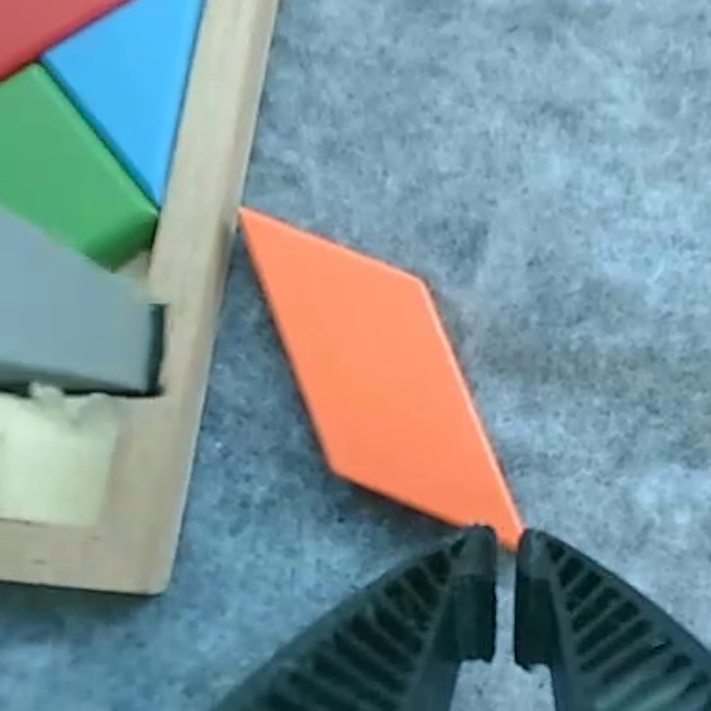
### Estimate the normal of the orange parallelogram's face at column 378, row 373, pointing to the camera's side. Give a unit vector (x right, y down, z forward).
x=-0.14, y=-0.18, z=-0.97

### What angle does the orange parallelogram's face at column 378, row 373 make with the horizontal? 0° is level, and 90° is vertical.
4 degrees

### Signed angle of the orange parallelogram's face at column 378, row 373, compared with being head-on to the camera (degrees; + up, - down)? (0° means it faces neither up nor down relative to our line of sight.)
9

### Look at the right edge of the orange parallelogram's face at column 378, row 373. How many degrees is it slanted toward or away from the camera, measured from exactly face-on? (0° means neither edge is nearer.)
toward by 7 degrees

